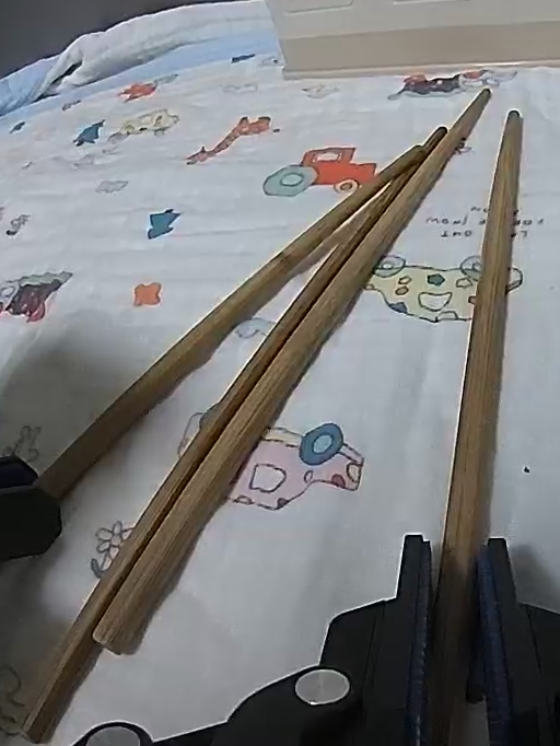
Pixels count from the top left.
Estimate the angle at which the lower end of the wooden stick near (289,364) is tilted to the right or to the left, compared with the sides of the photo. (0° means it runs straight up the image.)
To the left by 34 degrees
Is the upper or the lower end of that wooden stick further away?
The upper end
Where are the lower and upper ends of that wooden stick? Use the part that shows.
(109,649) and (491,93)
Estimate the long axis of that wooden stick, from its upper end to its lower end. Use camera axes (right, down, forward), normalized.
[-0.51, 0.73, -0.46]
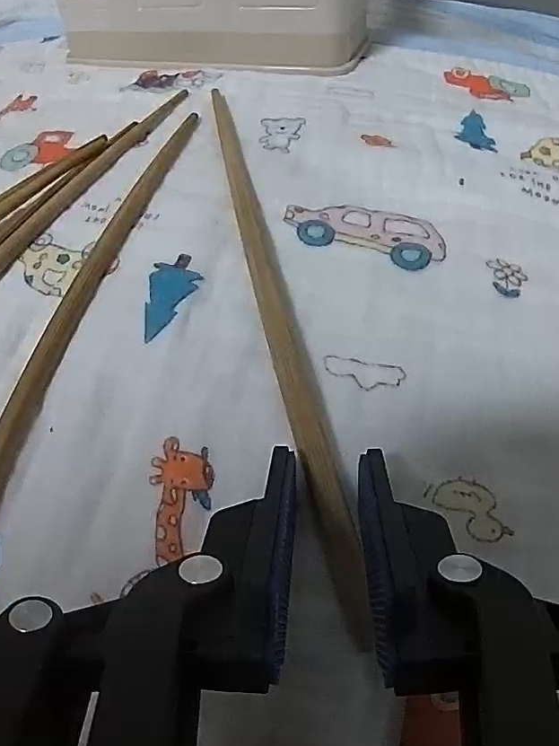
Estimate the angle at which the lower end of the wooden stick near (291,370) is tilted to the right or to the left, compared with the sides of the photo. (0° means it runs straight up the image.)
To the right by 16 degrees
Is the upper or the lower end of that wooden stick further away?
The upper end
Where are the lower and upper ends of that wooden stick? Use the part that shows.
(374,648) and (216,88)
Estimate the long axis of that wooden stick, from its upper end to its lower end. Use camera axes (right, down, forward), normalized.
[0.21, 0.80, -0.56]
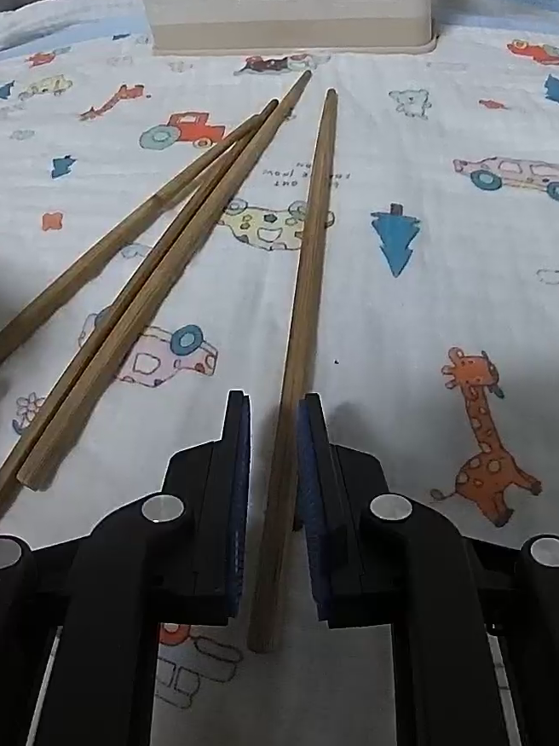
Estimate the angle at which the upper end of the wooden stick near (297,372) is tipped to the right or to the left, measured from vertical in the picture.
To the right by 8 degrees
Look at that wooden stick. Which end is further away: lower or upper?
The upper end
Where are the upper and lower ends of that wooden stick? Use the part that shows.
(329,89) and (255,651)
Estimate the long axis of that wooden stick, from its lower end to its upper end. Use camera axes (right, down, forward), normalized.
[0.13, -0.86, 0.50]
